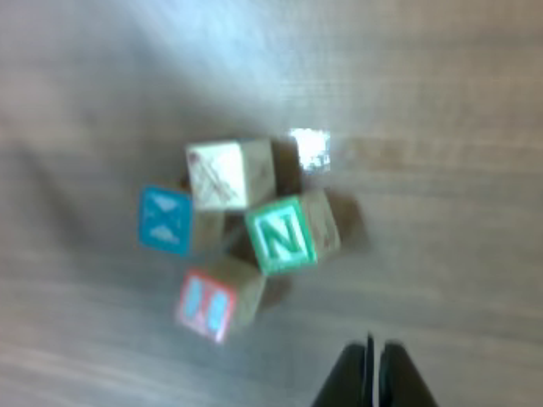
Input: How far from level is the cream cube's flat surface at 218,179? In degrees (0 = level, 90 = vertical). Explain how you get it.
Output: Normal (right, down, forward): x=-0.49, y=0.21, z=-0.85
Up: x=-0.49, y=0.16, z=-0.86
Result: 2 degrees
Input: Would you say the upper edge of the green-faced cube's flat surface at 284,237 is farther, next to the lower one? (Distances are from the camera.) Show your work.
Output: Normal (right, down, forward): x=-0.52, y=0.15, z=-0.84
Result: no
